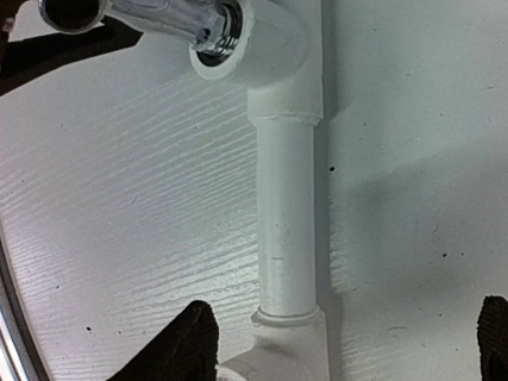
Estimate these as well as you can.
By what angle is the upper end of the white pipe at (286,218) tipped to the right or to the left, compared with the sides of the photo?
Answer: 0 degrees
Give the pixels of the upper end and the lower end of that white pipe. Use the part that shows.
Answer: (287,119) and (288,317)
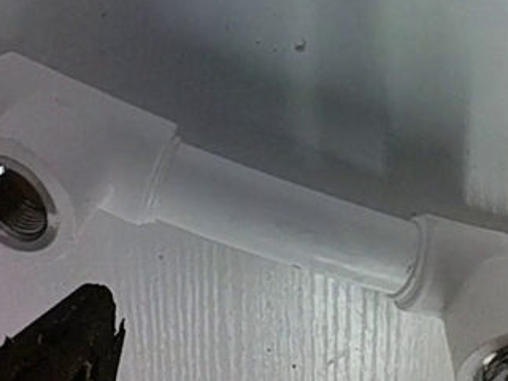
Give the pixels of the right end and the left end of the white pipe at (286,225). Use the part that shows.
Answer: (413,267) and (162,175)
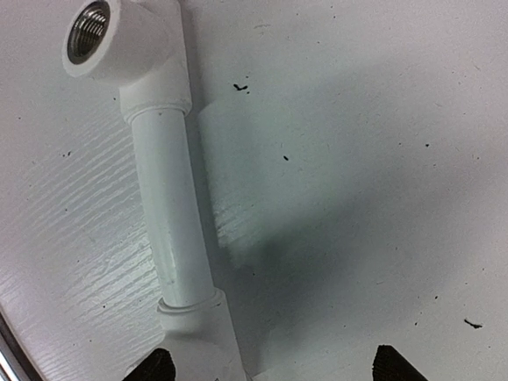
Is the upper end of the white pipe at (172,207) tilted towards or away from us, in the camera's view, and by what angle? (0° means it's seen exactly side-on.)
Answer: 0 degrees
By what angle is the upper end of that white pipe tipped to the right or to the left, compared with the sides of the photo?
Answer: 10 degrees left
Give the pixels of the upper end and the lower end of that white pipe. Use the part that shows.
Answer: (158,109) and (192,305)
